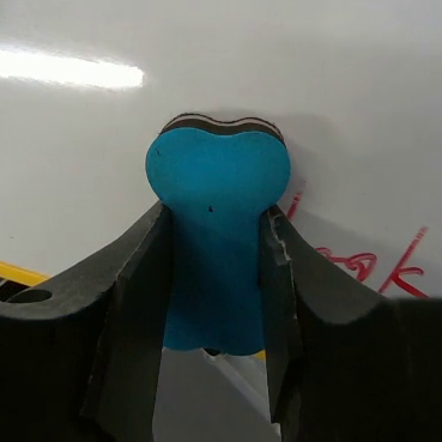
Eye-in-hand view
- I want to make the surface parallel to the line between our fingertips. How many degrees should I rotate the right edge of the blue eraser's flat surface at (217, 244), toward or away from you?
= Turn it away from me by 3 degrees
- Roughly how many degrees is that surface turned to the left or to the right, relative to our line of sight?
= Left by 6 degrees
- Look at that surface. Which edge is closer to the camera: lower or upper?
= Upper
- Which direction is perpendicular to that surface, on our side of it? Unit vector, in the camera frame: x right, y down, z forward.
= x=-0.09, y=0.41, z=-0.91
